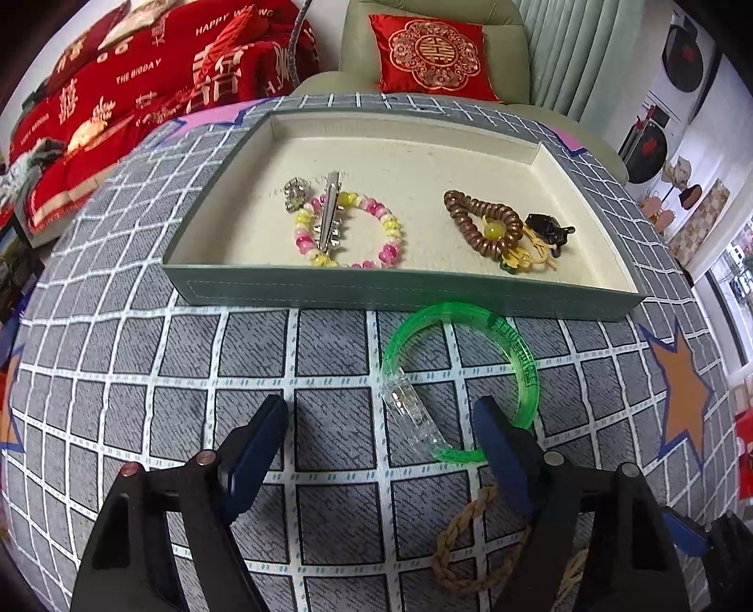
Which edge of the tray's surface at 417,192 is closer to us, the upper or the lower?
lower
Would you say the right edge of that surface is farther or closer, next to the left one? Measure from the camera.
farther
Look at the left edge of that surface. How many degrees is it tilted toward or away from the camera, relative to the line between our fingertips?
4 deg toward
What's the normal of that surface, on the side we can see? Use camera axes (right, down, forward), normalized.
x=0.08, y=-0.55, z=-0.83
